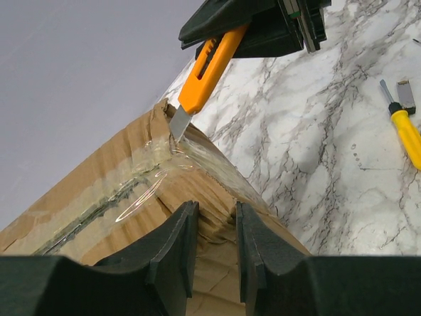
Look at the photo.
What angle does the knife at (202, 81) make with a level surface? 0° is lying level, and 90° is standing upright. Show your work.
Ends: lower (169, 138); upper (239, 18)
Axis, upper to lower (right, down, forward): (-0.50, 0.87, -0.04)
Up: (-0.47, -0.54, -0.69)
Result: 12°

